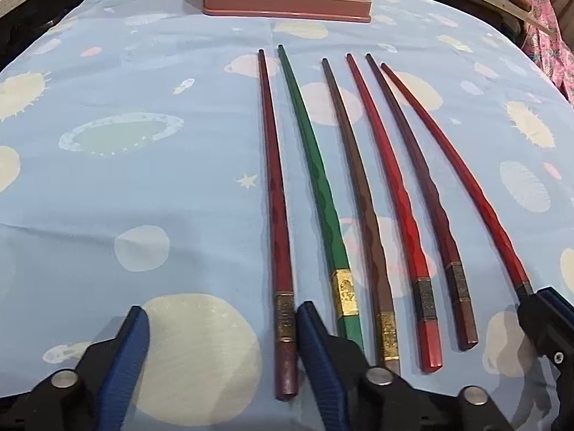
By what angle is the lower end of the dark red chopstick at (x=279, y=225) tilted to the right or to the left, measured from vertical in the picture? 4° to the right
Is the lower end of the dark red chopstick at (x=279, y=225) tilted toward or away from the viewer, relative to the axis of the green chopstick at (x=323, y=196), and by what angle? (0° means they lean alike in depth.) 0°
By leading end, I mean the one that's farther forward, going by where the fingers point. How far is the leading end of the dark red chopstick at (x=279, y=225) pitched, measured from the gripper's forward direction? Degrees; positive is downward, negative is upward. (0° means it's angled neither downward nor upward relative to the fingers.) -39
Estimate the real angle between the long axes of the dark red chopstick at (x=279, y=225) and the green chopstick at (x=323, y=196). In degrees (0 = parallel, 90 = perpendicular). 2°
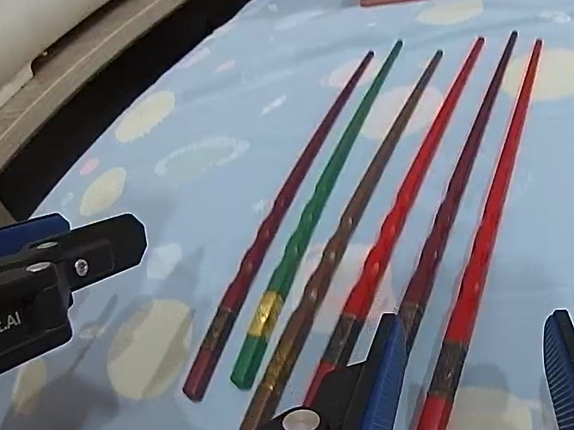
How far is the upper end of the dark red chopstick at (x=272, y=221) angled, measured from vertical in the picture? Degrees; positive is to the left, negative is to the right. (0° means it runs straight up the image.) -28
